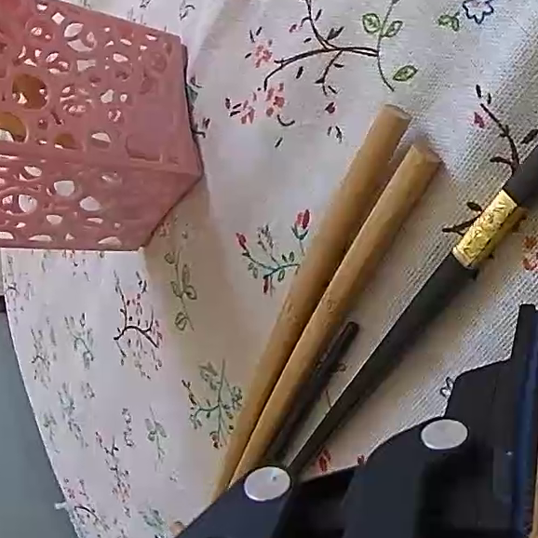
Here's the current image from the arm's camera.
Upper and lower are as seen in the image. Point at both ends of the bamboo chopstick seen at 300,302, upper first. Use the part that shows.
402,111 and 216,498
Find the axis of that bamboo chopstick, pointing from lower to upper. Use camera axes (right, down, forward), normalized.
x=0.36, y=-0.76, z=-0.54
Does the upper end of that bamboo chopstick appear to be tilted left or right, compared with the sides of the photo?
Right.
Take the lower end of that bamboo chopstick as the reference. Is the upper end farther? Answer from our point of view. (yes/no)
No.
